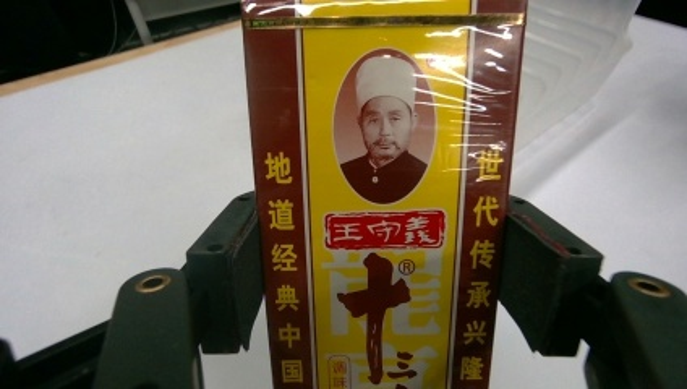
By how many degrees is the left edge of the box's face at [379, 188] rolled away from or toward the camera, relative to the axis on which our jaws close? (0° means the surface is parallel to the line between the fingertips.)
0 deg

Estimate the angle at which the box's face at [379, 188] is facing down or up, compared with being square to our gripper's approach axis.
3 deg up

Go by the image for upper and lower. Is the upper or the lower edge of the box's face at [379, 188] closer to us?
upper

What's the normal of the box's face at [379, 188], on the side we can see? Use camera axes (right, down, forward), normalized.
x=0.00, y=0.26, z=-0.97

